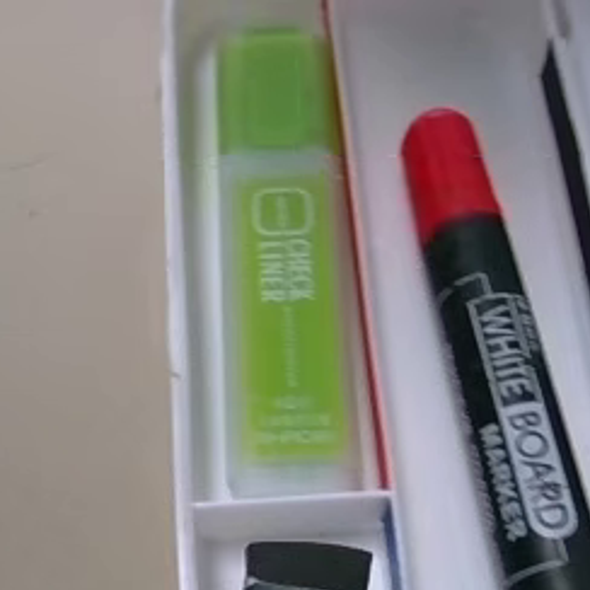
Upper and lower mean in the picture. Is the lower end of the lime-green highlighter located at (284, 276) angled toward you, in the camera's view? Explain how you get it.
Ends: lower (291, 494); upper (276, 29)
Axis, upper to lower (right, down, forward): x=0.04, y=0.81, z=-0.59
Result: yes
